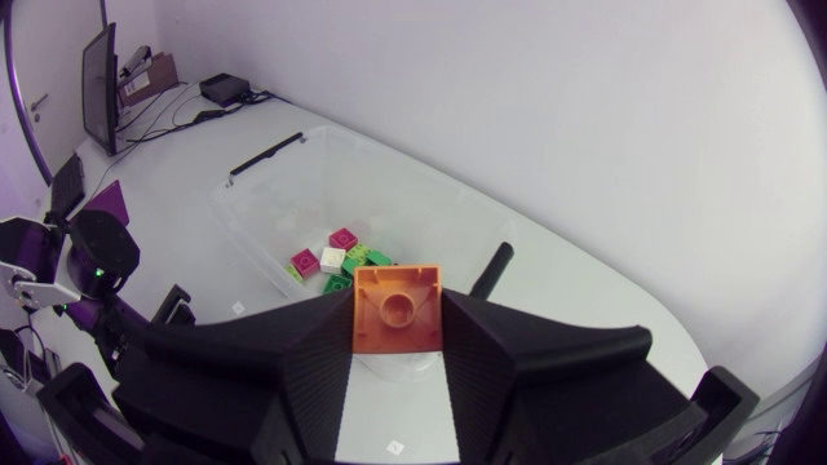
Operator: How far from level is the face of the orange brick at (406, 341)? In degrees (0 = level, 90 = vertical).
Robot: 20°
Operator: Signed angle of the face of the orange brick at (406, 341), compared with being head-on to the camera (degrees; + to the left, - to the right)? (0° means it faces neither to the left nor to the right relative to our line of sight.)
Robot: -1
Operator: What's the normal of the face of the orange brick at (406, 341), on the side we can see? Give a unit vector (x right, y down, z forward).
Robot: [0.04, -0.37, -0.93]
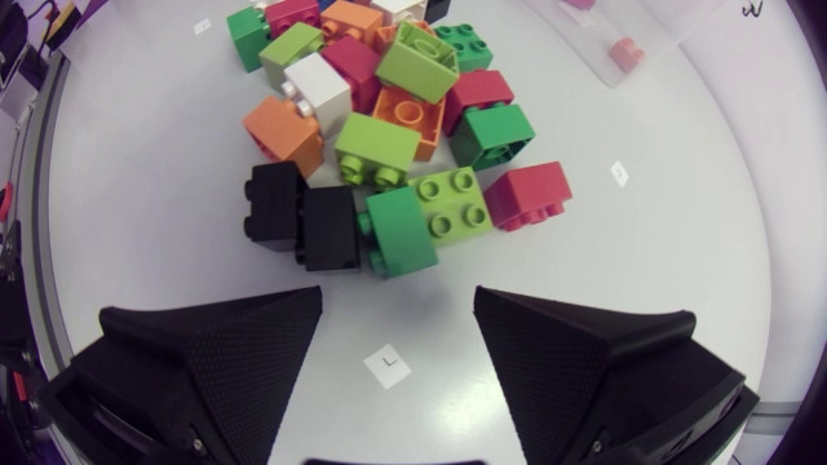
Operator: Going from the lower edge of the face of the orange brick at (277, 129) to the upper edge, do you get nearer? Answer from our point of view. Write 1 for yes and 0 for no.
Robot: 0
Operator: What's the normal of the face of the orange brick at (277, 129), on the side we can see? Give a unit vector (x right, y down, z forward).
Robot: [0.13, -0.20, -0.97]
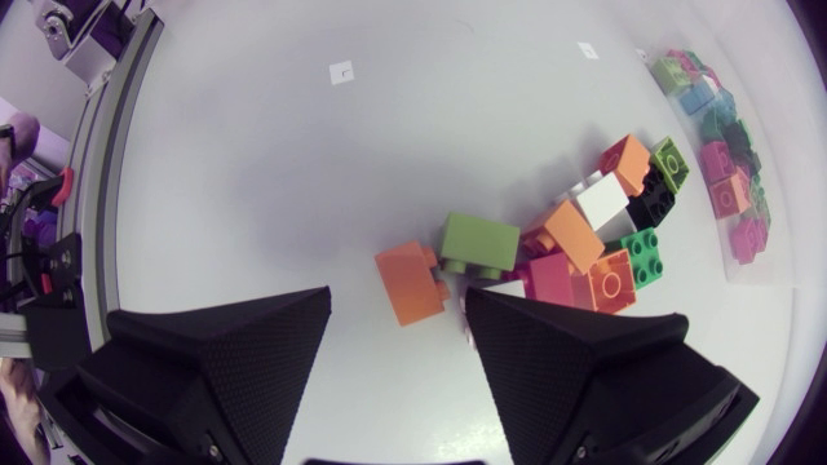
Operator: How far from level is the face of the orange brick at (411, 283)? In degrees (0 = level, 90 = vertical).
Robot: 2°
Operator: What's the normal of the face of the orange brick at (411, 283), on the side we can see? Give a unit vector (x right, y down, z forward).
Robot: [-0.02, -0.18, -0.98]
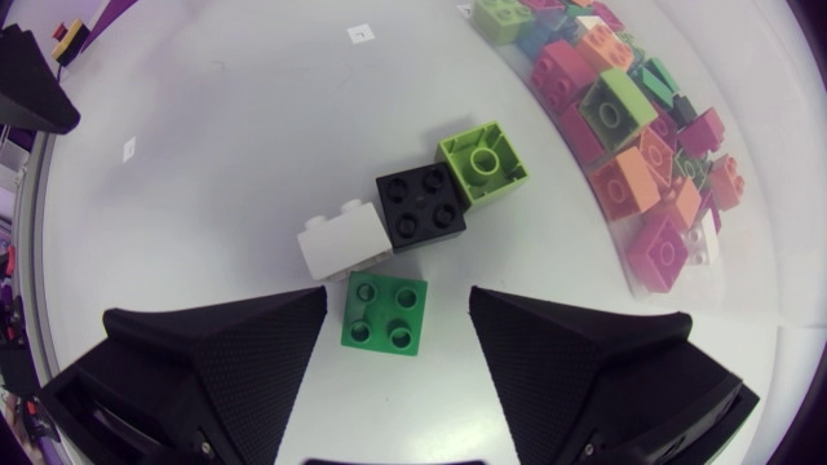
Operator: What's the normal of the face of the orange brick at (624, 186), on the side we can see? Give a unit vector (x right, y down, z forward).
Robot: [-0.91, 0.42, -0.03]
